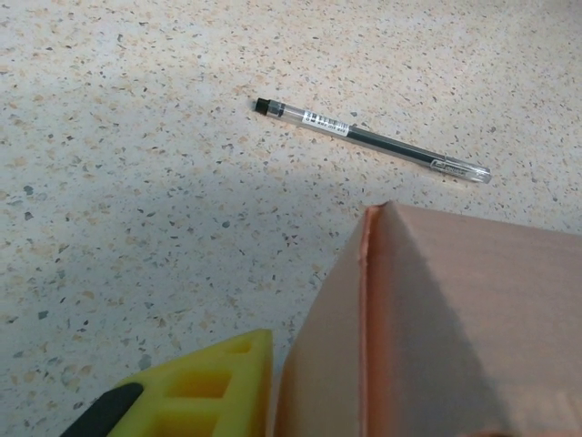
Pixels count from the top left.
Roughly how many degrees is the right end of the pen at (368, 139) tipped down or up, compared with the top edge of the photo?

Down by 18°

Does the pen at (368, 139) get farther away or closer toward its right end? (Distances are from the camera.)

Farther away

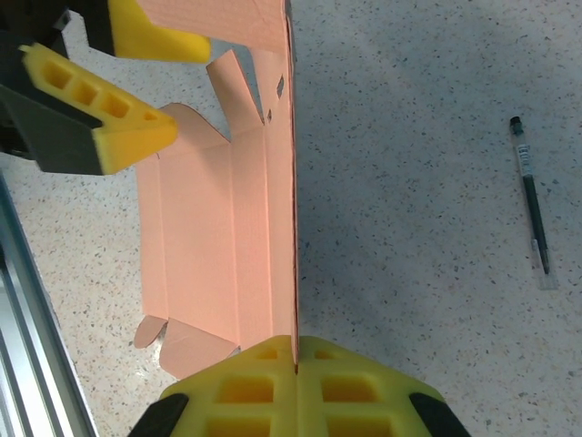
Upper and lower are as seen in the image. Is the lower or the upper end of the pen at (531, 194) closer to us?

Lower

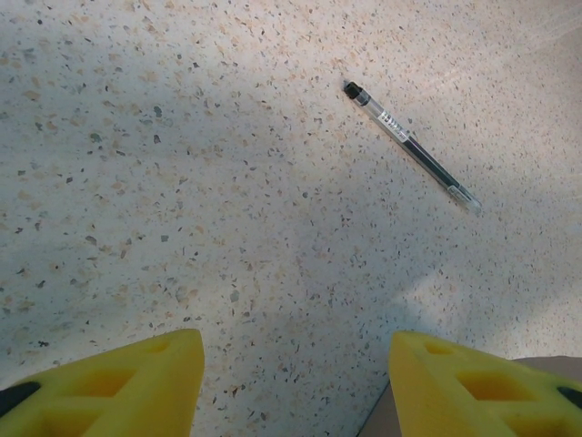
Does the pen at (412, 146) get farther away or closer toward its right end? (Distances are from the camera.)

Farther away

